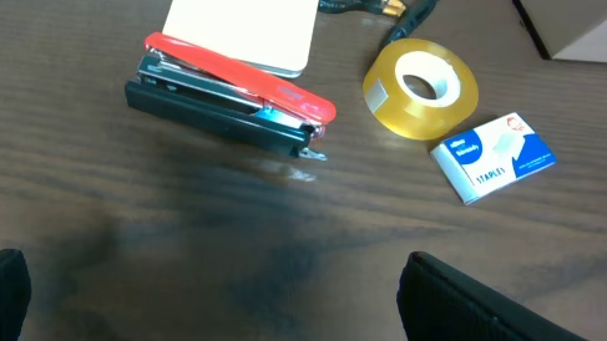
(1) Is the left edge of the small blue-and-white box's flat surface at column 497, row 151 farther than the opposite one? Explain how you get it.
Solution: Normal (right, down, forward): [0.26, -0.38, -0.89]
Result: no
